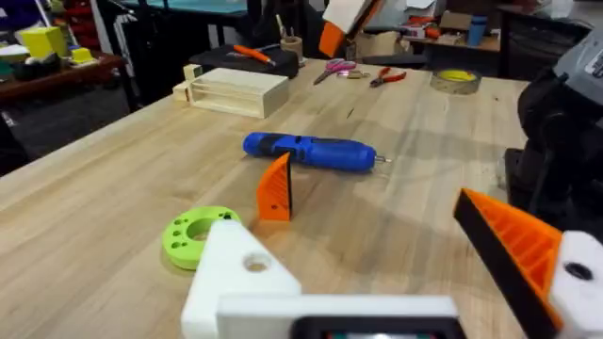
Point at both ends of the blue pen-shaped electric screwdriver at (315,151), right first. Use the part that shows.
(389,162) and (243,139)
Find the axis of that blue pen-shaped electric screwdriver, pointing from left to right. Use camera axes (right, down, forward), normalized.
x=0.93, y=0.16, z=-0.32
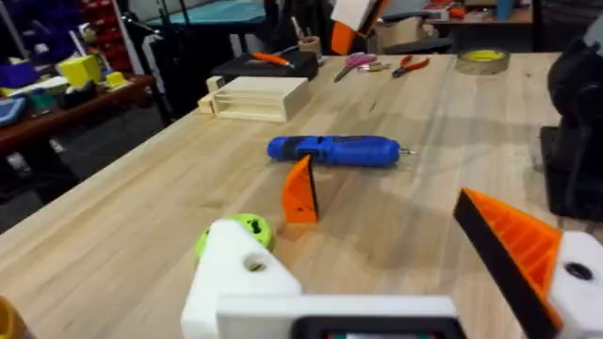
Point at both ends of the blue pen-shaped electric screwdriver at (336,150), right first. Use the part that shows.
(409,154) and (267,145)
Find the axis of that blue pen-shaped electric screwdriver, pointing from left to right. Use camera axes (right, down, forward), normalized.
x=0.91, y=0.08, z=-0.41
